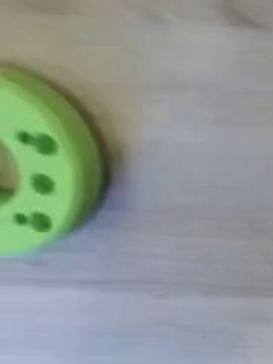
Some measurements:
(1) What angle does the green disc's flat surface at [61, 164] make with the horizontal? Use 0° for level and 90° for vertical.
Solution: 1 degree
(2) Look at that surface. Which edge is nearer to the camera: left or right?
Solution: Right
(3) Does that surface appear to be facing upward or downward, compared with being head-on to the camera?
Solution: Down
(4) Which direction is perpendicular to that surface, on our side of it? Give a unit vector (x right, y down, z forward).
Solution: [-0.50, 0.26, -0.82]
